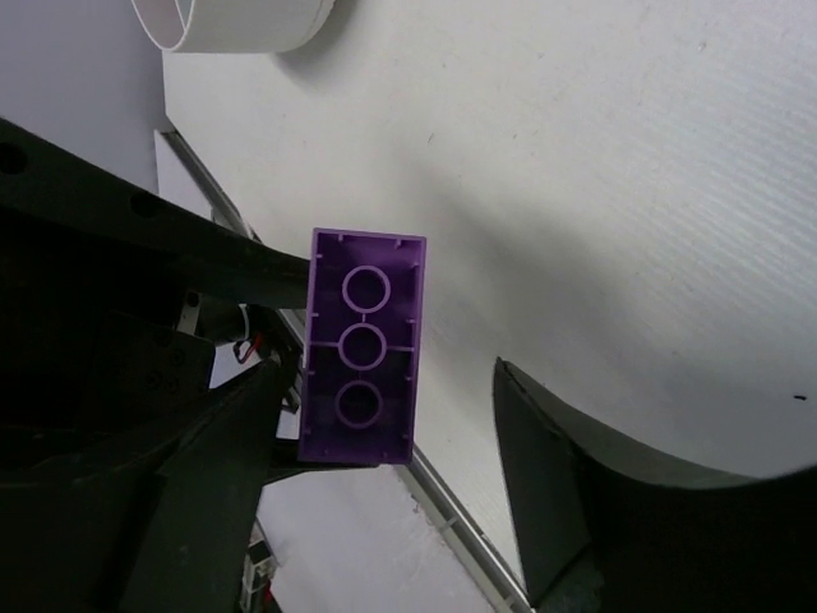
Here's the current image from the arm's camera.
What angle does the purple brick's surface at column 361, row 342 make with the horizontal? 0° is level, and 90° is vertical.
60 degrees
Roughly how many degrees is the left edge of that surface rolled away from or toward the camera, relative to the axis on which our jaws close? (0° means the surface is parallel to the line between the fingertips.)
6 degrees toward
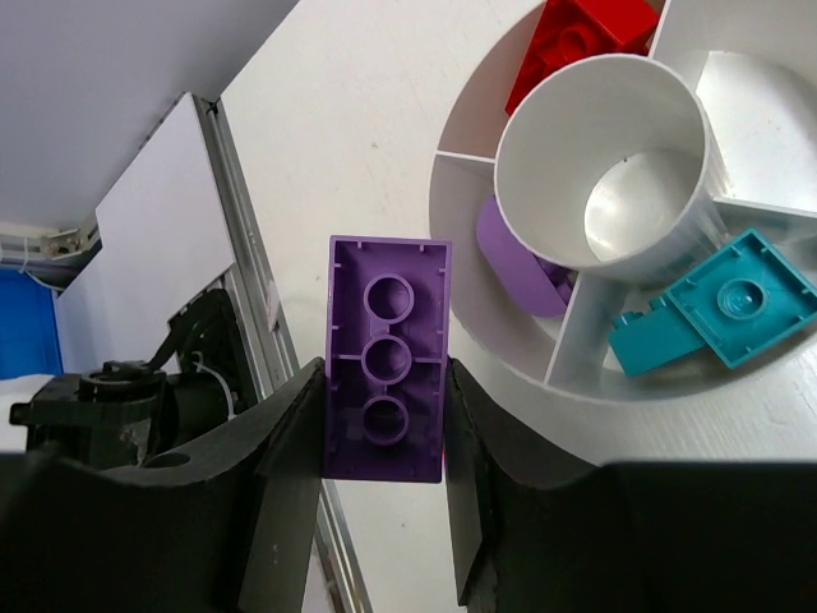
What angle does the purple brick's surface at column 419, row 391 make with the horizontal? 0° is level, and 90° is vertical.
36 degrees
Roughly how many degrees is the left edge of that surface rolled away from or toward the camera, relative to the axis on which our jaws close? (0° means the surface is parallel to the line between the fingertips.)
0 degrees
